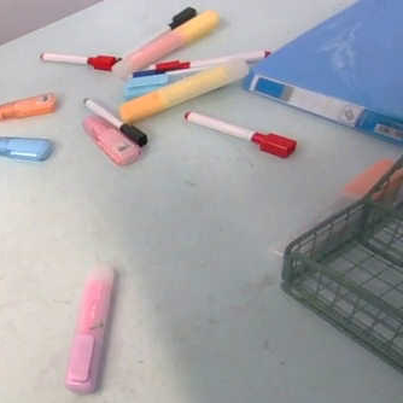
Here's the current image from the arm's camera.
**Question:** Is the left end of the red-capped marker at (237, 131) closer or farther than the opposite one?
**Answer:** Farther

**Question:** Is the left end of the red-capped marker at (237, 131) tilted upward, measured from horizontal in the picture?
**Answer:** Yep

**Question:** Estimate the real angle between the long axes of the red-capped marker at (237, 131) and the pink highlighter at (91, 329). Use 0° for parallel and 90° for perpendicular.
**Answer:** 52 degrees

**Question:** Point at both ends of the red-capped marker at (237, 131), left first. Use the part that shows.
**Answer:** (185, 114) and (294, 150)

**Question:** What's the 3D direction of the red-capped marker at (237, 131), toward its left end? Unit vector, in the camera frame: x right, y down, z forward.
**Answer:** [-0.78, -0.43, 0.46]

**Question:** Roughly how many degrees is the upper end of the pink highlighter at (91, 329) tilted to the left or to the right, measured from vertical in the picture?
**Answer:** Right by 10 degrees

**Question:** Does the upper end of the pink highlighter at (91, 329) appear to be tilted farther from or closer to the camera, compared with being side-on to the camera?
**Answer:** Farther

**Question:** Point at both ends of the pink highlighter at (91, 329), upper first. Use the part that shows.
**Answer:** (102, 265) and (79, 393)

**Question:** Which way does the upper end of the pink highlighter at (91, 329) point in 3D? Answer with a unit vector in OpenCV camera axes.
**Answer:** [0.01, -0.70, 0.71]

